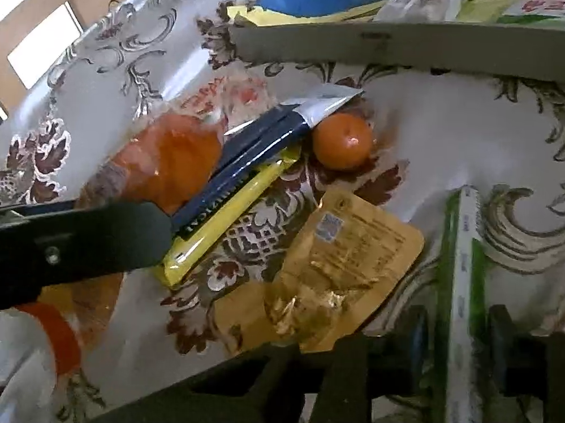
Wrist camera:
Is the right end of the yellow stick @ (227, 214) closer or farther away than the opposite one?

farther away

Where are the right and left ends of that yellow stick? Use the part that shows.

(298, 150) and (161, 280)

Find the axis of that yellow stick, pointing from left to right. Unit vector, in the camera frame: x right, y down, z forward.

x=0.71, y=-0.65, z=0.27

